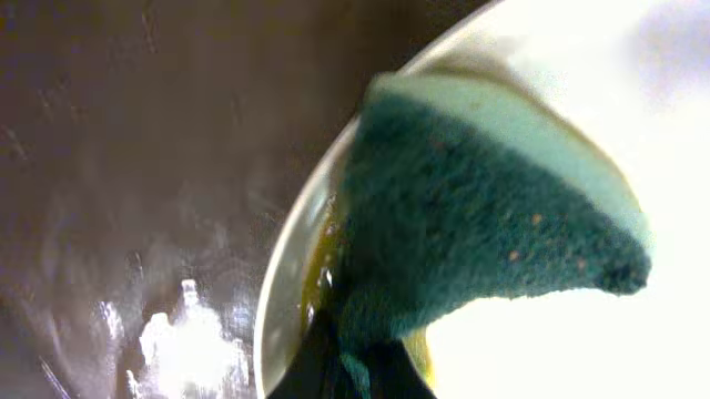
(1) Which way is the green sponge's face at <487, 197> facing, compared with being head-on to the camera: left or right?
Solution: right
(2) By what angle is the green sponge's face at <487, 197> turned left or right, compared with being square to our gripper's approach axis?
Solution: 9 degrees right
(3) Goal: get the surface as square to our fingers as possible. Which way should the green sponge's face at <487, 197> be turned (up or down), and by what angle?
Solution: turn it 18 degrees down
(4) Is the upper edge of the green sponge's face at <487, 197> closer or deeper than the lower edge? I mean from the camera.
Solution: closer
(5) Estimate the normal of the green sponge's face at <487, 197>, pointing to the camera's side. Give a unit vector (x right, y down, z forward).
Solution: [0.15, 0.14, -0.98]
